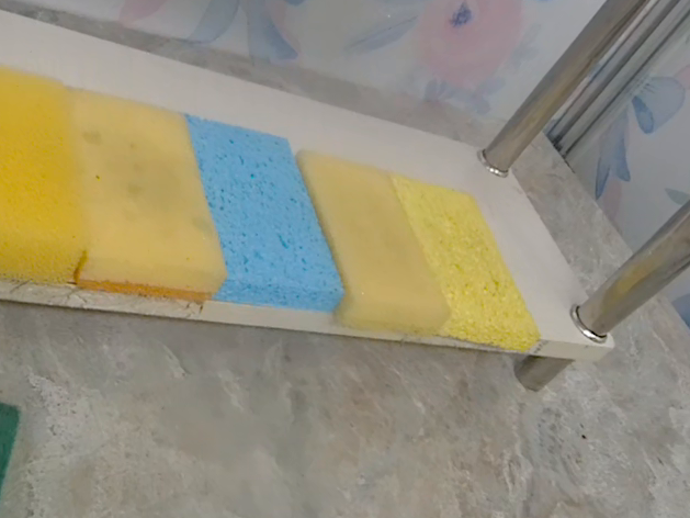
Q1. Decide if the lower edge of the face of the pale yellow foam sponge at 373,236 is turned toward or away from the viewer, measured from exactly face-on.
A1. Toward.

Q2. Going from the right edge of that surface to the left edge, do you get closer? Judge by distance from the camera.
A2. Yes.

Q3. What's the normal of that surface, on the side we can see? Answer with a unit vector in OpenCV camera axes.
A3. [0.50, -0.65, -0.57]

